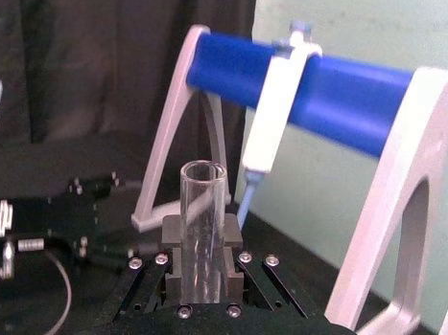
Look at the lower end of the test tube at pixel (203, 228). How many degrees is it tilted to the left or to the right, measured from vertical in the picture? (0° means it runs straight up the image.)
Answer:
left by 2 deg
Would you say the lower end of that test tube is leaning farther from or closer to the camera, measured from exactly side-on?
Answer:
farther
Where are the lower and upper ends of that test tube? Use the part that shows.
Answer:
(200, 303) and (205, 161)
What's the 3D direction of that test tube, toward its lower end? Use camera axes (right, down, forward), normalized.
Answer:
x=-0.05, y=0.93, z=0.36
